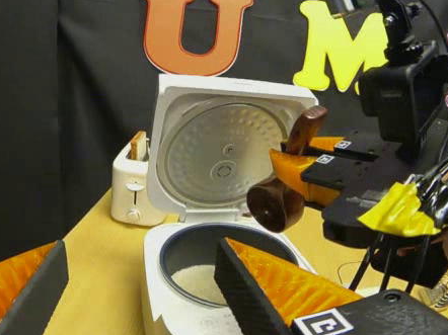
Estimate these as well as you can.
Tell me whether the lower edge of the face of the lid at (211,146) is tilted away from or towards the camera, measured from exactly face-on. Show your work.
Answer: Normal (right, down, forward): (0.26, 0.62, -0.74)
Result: away from the camera
